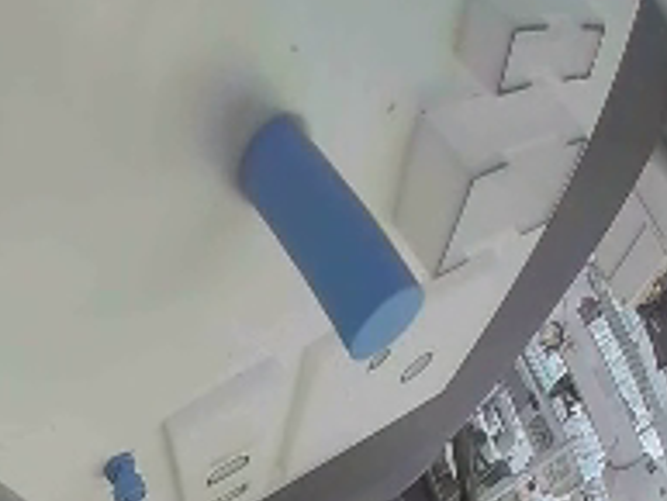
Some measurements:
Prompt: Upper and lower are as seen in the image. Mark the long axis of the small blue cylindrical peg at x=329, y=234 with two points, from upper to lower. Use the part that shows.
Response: x=253, y=138 and x=397, y=339

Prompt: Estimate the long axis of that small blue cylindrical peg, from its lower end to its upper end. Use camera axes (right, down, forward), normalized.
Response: [-0.62, -0.72, 0.32]

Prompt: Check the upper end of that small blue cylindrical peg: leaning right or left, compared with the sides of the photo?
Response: Left

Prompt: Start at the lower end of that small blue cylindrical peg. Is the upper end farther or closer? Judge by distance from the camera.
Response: Farther

